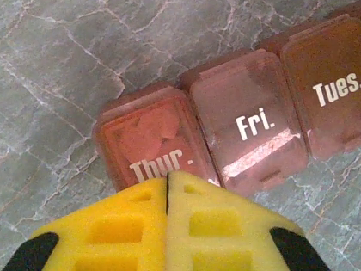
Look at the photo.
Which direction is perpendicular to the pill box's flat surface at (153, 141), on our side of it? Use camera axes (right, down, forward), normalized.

x=0.14, y=0.30, z=-0.94

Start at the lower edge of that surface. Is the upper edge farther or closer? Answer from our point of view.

Closer.

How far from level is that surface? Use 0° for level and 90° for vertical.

4°.

